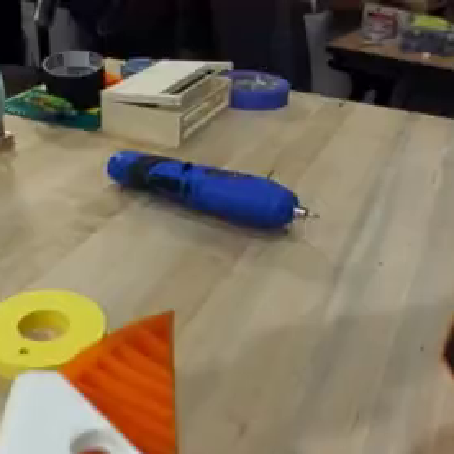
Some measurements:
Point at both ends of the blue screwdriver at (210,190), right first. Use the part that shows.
(312,218) and (108,162)

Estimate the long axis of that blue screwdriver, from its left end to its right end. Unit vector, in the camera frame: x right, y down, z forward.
x=0.90, y=0.27, z=-0.35

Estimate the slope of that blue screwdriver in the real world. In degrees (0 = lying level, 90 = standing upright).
1 deg

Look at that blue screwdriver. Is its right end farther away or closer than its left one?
closer

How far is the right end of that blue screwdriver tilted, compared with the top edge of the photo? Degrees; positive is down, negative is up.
15

